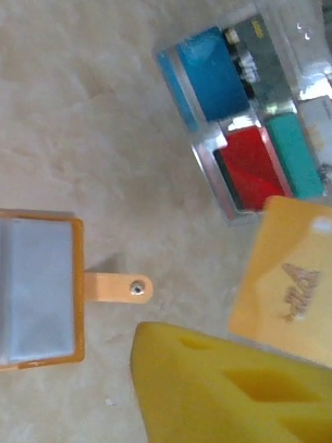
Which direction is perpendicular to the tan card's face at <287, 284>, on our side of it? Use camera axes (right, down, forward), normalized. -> (-0.33, -0.14, -0.93)
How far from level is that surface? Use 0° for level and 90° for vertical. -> 73 degrees
